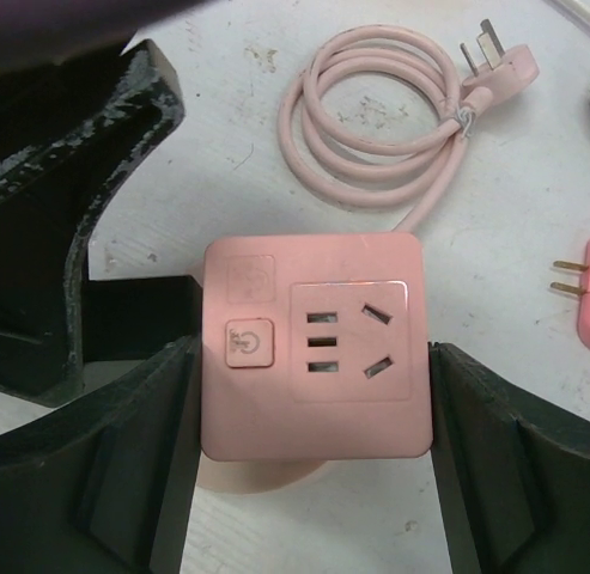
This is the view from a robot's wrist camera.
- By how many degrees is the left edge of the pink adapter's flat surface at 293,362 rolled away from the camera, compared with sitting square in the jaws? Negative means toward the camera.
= 3
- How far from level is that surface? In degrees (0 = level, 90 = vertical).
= 7°
